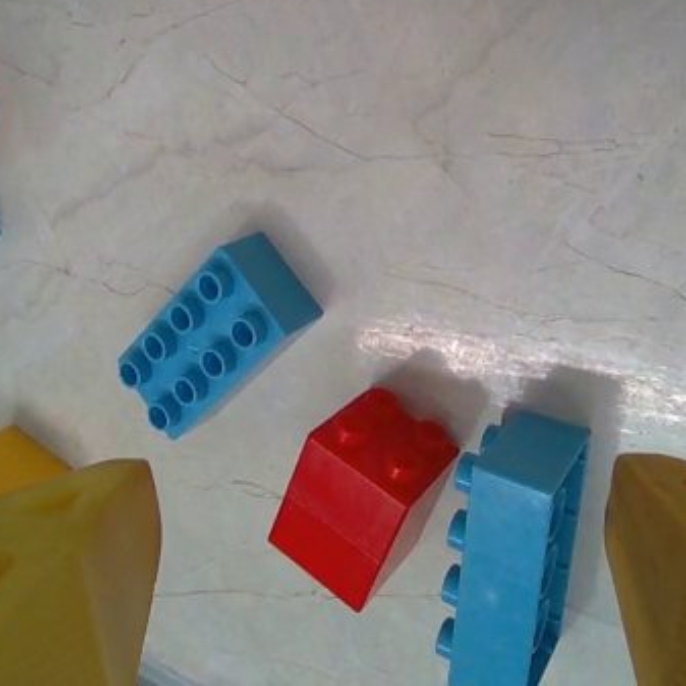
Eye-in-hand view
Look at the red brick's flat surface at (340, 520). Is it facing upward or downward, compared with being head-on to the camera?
downward

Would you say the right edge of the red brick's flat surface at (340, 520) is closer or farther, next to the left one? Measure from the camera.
closer

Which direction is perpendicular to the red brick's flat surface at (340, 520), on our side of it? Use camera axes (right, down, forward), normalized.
(-0.52, 0.32, -0.79)

